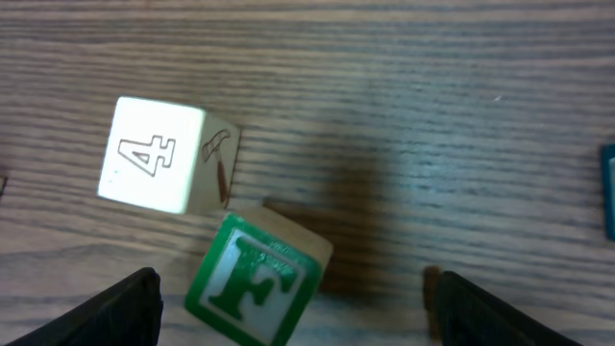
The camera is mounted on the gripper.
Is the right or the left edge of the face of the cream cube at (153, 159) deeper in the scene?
Left

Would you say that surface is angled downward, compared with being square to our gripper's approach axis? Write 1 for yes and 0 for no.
0

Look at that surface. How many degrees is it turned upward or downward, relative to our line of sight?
7 degrees up

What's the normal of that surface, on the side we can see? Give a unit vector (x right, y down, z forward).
(-0.16, -0.06, -0.99)

